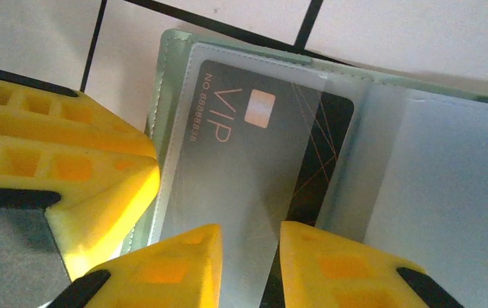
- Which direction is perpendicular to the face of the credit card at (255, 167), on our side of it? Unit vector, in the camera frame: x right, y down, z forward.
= (-0.46, 0.10, -0.88)
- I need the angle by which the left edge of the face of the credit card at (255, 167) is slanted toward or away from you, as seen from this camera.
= away from me by 26 deg
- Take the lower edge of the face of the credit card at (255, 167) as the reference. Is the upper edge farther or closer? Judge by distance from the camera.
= closer
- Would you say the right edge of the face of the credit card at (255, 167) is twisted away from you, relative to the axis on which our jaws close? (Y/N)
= N
